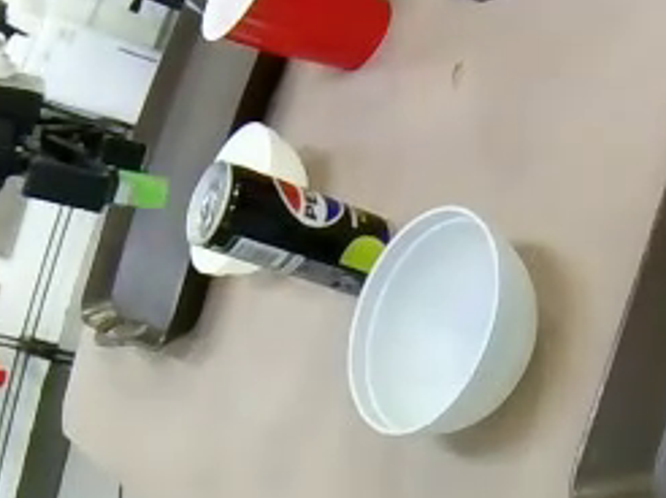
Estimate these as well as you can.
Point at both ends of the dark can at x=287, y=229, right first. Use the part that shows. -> x=380, y=263 and x=193, y=197
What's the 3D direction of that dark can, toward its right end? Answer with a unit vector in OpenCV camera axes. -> [0.82, 0.31, 0.47]
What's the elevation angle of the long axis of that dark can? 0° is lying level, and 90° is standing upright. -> 89 degrees
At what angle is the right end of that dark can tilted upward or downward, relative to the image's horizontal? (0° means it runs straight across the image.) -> 19 degrees down
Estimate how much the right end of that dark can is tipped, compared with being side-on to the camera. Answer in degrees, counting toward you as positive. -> -26
